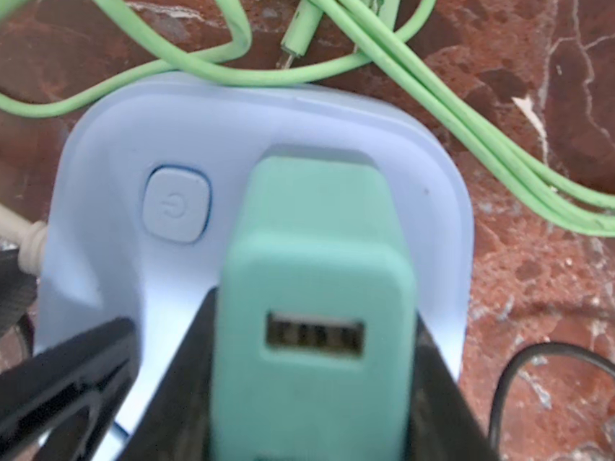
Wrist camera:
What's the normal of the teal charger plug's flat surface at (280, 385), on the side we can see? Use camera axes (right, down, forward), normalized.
x=-0.02, y=0.32, z=-0.95

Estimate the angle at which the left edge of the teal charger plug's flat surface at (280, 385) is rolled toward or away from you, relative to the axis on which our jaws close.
away from me by 2°

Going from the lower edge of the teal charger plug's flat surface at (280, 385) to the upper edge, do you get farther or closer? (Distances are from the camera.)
closer

